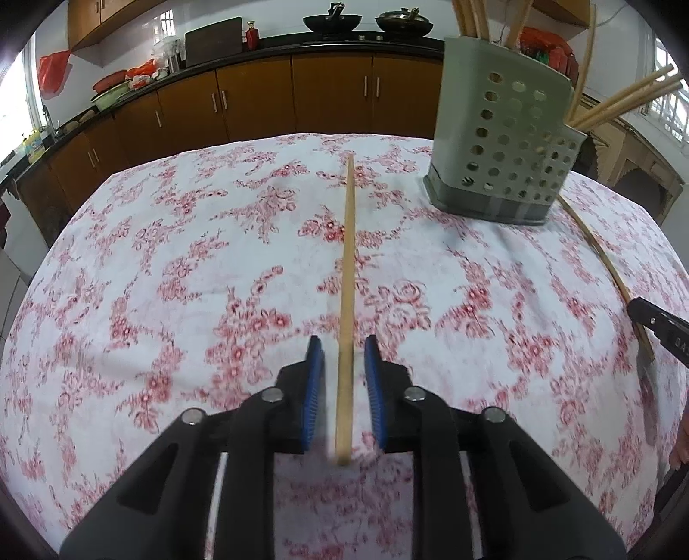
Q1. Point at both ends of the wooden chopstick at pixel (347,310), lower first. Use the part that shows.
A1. (342,465) and (351,154)

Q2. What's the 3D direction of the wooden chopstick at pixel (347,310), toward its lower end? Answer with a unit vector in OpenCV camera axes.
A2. x=-0.03, y=0.78, z=-0.63

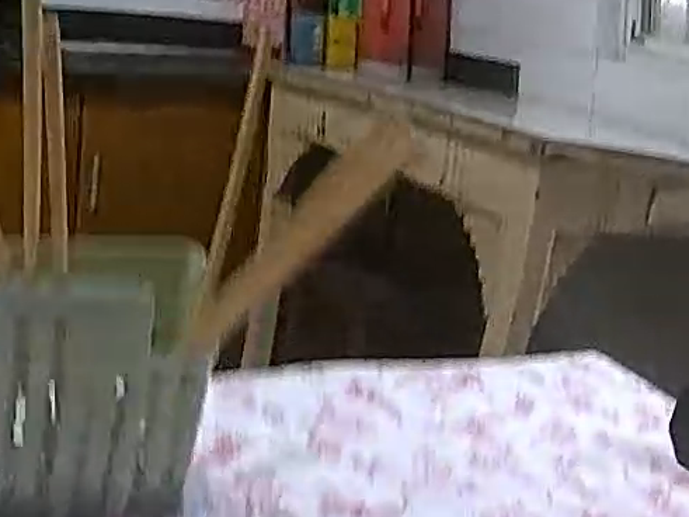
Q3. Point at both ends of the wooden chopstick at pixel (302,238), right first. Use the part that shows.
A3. (411,128) and (187,345)

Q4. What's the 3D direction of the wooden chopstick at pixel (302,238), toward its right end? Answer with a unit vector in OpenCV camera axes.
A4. x=0.73, y=-0.64, z=-0.26

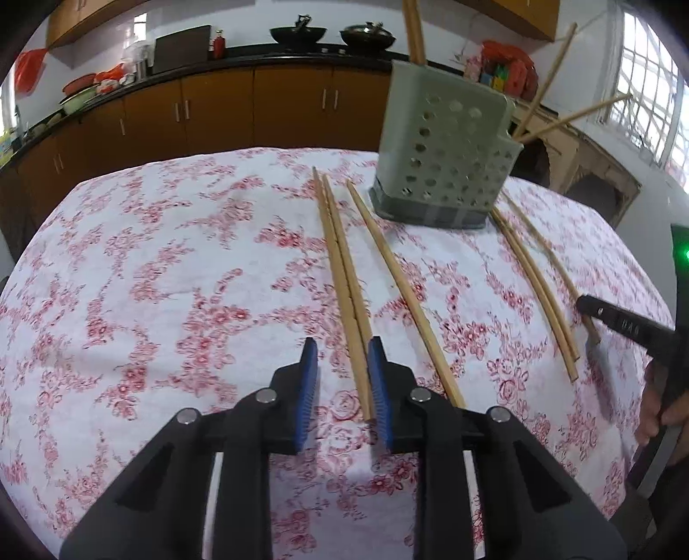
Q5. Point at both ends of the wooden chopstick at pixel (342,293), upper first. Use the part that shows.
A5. (314,167) and (372,419)

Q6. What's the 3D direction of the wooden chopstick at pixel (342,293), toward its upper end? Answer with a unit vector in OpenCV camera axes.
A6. x=-0.18, y=-0.75, z=0.64

